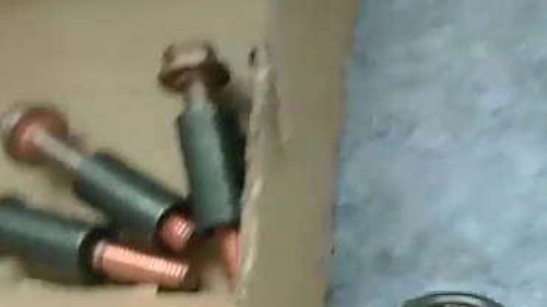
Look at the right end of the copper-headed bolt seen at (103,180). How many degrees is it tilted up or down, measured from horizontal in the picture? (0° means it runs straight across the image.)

Down by 34°

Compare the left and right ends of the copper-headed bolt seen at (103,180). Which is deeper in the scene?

Left

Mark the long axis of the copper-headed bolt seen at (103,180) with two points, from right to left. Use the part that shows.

(191,240) and (5,112)

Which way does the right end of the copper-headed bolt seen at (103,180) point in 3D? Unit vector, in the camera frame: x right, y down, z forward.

(0.70, 0.42, -0.58)

